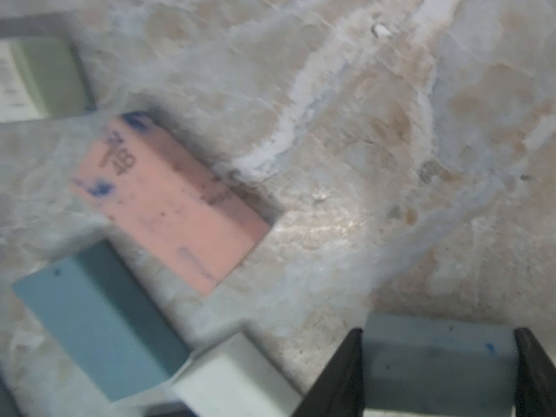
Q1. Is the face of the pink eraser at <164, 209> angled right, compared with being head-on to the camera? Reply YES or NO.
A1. NO

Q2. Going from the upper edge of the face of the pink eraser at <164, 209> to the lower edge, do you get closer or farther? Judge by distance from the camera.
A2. farther

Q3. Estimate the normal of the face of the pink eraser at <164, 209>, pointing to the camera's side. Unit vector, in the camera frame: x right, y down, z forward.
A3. x=-0.43, y=0.37, z=-0.83

